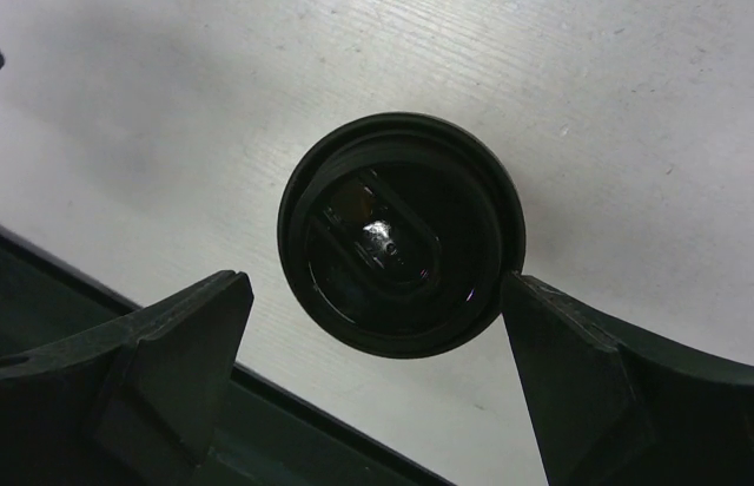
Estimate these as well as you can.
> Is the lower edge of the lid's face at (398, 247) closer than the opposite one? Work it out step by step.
Normal (right, down, forward): [-0.11, 0.31, -0.94]
Result: No.
